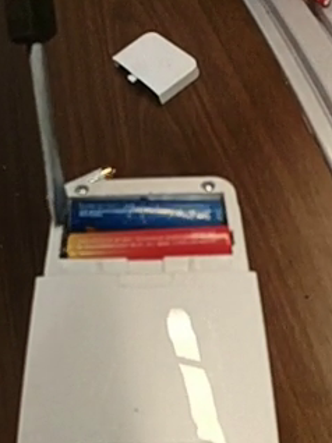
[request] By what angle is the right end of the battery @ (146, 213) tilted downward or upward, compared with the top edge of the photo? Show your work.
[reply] Ends: right (225, 210); left (68, 217)
Result: up by 3 degrees
